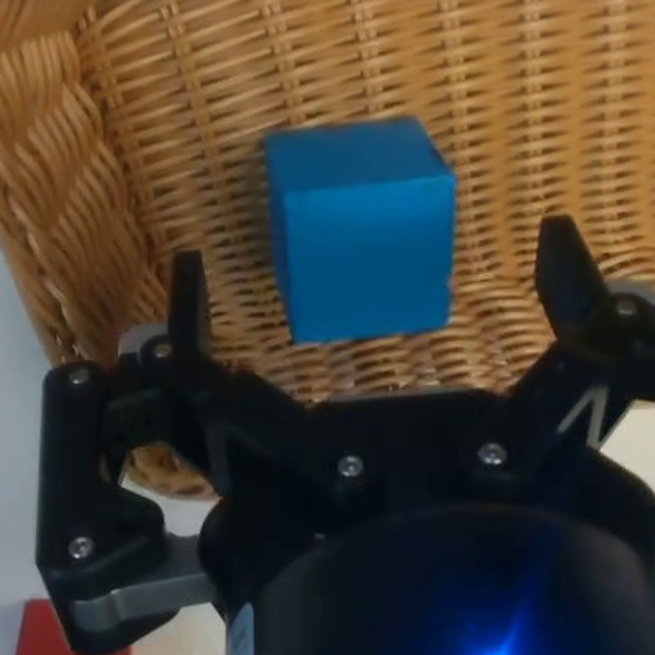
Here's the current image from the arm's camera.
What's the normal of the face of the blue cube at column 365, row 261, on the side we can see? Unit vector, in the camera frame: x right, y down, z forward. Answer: x=0.11, y=0.52, z=-0.85
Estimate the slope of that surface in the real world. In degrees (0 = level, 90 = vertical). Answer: 2 degrees.
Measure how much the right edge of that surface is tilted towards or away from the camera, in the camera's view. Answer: 10 degrees away from the camera.
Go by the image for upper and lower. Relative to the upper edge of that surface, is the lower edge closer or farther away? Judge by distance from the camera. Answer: Farther away.
